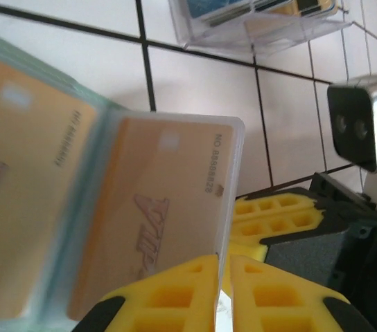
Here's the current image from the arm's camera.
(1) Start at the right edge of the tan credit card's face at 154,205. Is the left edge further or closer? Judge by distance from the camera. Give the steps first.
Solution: Normal (right, down, forward): [-0.48, -0.24, -0.84]
Result: Further.
